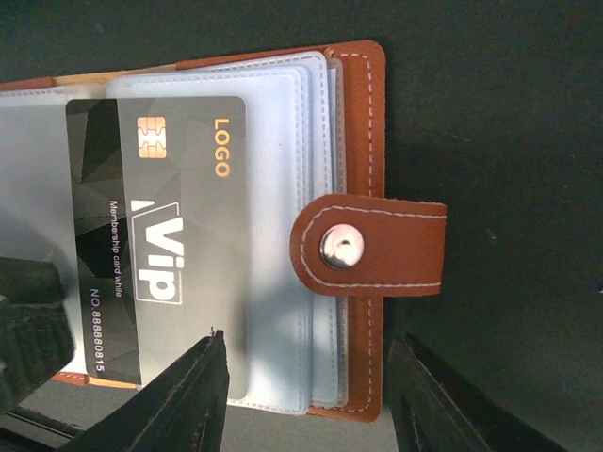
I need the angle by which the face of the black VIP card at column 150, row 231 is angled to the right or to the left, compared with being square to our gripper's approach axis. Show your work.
Normal (right, down, forward): (-0.24, 0.13, -0.96)
Fingers: (0.01, -0.43, 0.90)
Result: to the left by 14 degrees
